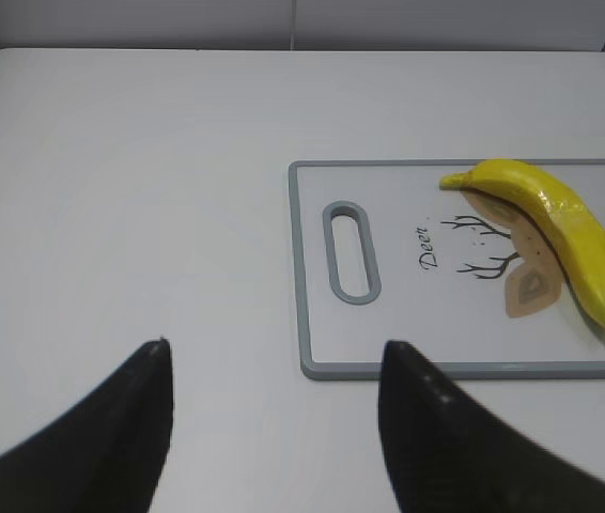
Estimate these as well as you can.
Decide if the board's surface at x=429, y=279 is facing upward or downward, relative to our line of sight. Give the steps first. Normal (right, down, forward): x=0.04, y=-0.63, z=-0.77
Result: Up.
